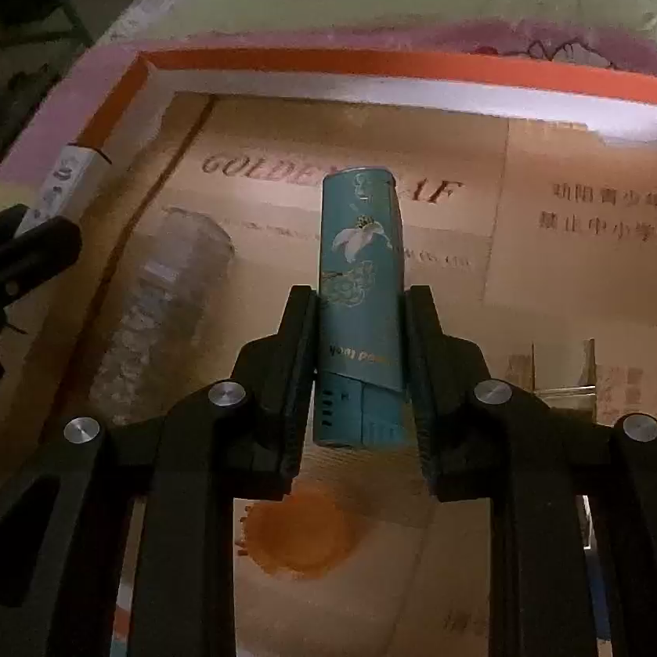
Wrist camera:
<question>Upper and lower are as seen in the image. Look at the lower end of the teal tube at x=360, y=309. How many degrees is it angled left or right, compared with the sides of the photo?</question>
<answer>1° right</answer>
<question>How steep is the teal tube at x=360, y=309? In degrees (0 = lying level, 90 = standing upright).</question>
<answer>2°</answer>
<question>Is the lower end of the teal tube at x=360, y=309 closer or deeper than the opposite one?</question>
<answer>Closer</answer>
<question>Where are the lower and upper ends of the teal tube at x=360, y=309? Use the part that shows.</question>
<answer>x=362, y=448 and x=358, y=168</answer>
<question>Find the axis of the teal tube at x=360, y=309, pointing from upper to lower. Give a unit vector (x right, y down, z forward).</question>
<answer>(-0.02, 0.95, -0.32)</answer>
